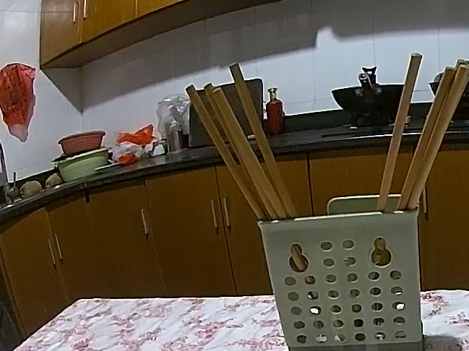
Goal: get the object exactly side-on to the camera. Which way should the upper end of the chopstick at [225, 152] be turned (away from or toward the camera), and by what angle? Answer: turn it away from the camera by 4 degrees
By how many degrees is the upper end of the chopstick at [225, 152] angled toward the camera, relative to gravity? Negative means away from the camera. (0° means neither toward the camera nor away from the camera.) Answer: 2
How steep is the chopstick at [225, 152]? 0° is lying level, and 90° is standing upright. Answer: 67 degrees
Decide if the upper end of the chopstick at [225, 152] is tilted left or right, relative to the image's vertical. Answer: left
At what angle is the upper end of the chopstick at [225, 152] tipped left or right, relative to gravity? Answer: left by 23 degrees
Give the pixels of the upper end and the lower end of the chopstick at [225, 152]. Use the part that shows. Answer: [190, 85] and [264, 219]
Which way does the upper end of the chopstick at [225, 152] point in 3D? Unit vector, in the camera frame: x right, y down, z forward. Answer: (-0.52, -0.85, -0.13)
